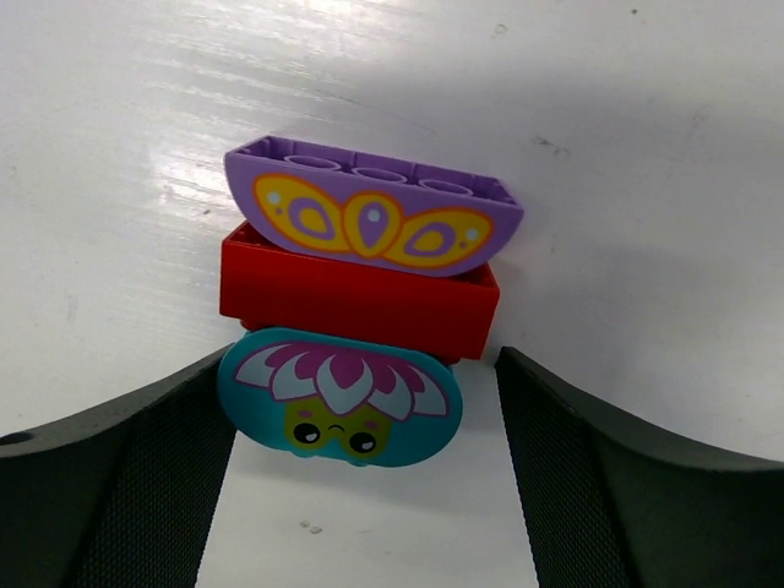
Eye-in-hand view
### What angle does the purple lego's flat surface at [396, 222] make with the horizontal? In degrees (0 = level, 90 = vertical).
3 deg

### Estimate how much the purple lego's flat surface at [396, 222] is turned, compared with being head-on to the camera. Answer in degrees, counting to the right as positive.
-2

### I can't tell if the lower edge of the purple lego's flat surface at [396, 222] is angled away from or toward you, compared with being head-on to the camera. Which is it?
Away from me

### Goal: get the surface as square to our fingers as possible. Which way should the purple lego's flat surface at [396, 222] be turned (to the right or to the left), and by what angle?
Turn it to the right by 2 deg

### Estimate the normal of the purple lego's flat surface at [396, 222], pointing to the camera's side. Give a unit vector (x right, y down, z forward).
[-0.04, 0.46, -0.89]

